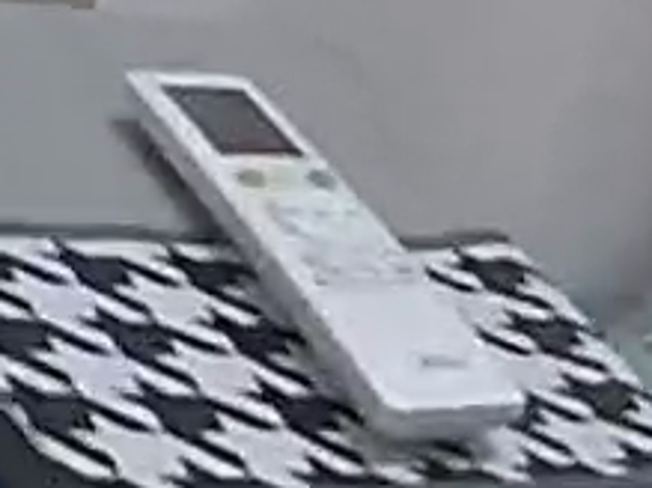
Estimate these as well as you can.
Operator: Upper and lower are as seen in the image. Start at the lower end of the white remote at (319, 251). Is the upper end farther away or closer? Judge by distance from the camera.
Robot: Farther away.
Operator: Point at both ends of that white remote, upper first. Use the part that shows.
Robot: (148, 58) and (481, 449)
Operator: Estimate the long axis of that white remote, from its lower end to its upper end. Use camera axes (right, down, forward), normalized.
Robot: [-0.48, -0.51, 0.71]
